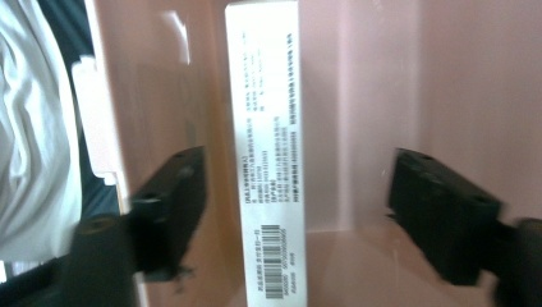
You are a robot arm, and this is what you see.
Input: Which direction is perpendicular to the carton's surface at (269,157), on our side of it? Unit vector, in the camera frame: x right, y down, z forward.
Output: (-0.06, 0.18, -0.98)
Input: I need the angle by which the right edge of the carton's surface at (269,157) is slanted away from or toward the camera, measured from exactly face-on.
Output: toward the camera by 4°
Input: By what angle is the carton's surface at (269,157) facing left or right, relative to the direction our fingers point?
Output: left by 4°
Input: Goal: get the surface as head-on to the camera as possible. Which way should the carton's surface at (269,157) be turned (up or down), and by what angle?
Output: turn it up by 11°
